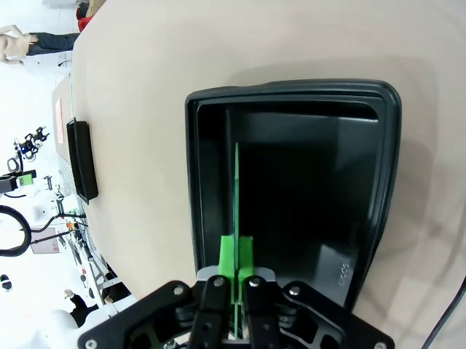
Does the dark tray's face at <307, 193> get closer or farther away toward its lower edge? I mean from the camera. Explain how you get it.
Normal (right, down, forward): [-0.71, 0.17, -0.68]
Result: Farther away
